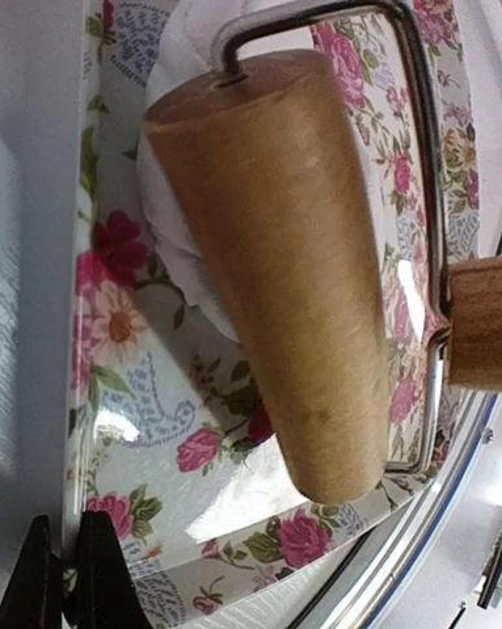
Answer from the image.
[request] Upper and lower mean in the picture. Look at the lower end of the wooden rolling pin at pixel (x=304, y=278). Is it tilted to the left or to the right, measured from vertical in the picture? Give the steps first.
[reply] Ends: lower (x=343, y=502); upper (x=228, y=65)
Result: Right
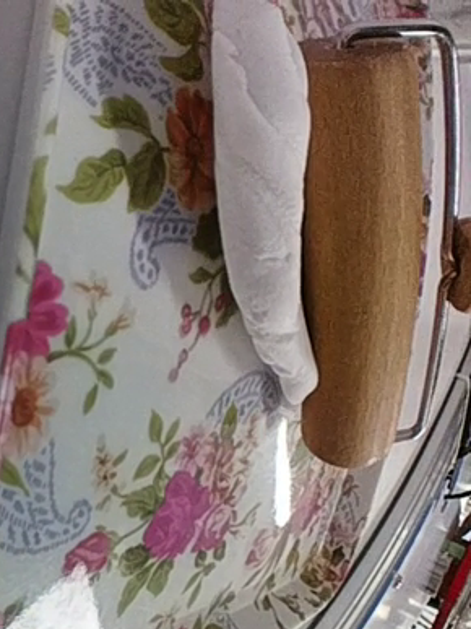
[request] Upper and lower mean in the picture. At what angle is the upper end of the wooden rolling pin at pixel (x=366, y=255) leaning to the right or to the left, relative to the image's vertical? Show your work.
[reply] Ends: upper (x=348, y=41); lower (x=346, y=467)
Result: 0°
